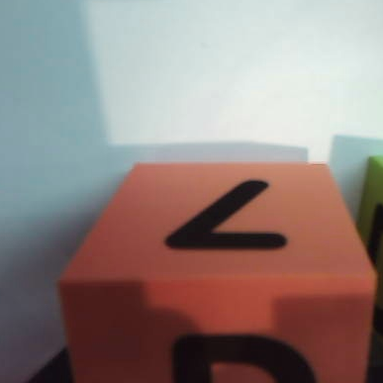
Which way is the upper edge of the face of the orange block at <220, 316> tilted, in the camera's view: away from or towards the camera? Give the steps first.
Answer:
Normal (right, down, forward): [-0.10, 0.41, -0.91]
Result: towards
